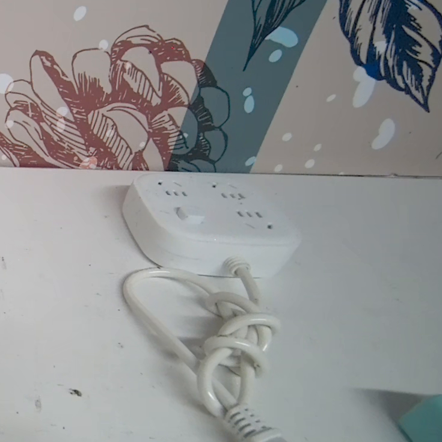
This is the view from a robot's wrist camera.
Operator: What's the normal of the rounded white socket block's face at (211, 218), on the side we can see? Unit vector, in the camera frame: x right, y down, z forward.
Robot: [0.38, -0.81, -0.45]
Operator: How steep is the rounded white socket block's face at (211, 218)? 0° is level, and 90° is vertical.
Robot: 1°
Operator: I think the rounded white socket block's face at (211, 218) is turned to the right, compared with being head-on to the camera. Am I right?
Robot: Yes
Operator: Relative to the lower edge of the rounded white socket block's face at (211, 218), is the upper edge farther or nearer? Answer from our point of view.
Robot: Farther
